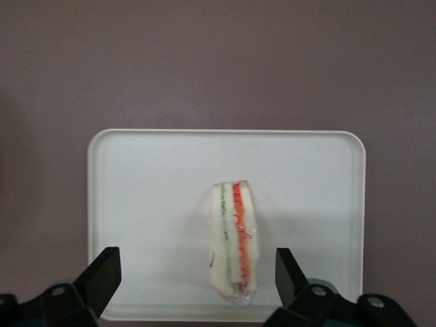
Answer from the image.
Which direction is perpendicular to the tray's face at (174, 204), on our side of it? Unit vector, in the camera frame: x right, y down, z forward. (-0.01, 0.00, -1.00)
